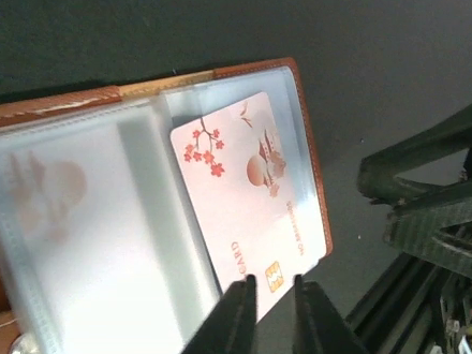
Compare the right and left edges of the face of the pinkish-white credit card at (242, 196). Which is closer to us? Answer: Left
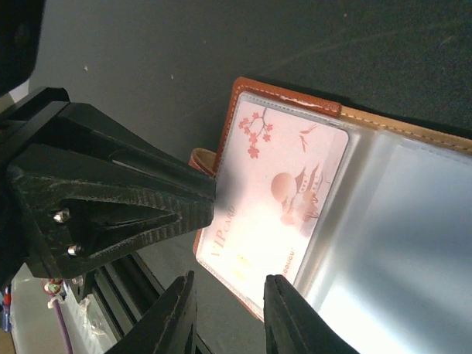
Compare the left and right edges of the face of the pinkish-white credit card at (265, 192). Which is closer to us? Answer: Right
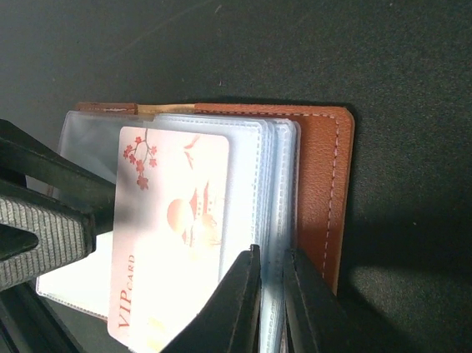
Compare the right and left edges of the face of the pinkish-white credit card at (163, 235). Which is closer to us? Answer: Right
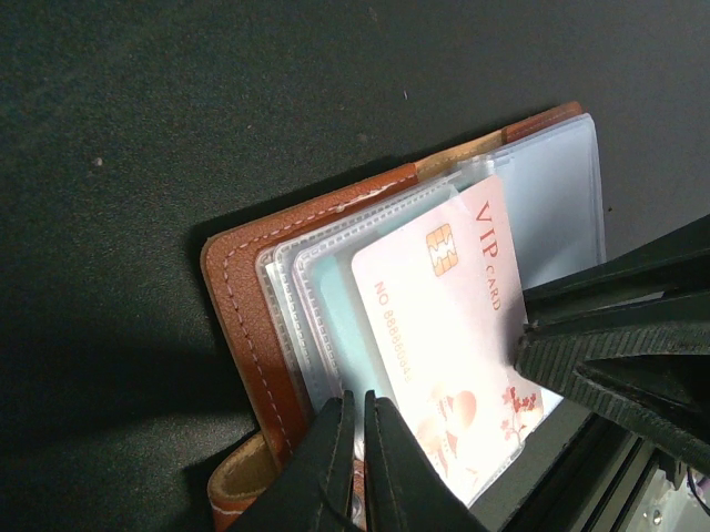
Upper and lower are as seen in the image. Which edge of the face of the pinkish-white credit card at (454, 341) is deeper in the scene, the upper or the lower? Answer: Lower
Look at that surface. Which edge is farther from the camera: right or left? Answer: Right
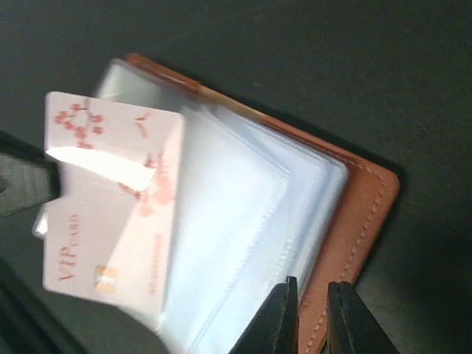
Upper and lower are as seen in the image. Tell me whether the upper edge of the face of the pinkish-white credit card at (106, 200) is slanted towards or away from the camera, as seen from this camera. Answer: Towards
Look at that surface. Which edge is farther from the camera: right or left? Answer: Left
